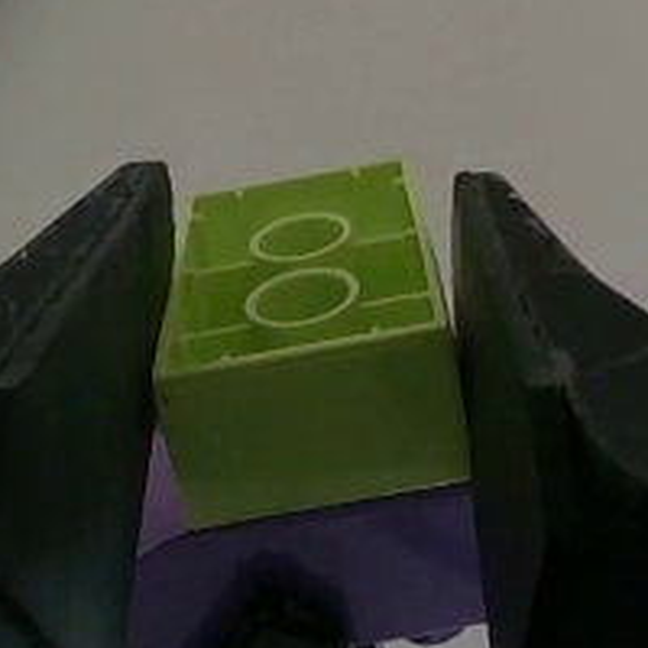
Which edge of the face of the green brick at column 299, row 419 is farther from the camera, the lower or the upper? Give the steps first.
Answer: Normal (right, down, forward): x=0.06, y=0.52, z=-0.85
Result: Lower.
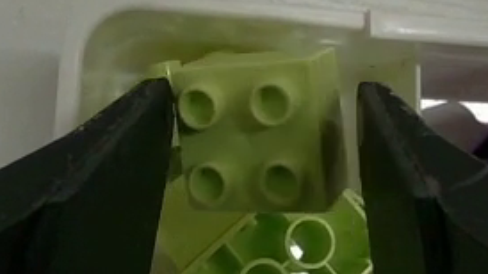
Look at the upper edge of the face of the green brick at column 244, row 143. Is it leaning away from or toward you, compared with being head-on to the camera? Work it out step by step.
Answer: Normal (right, down, forward): x=-0.14, y=0.15, z=-0.98
Result: Toward.
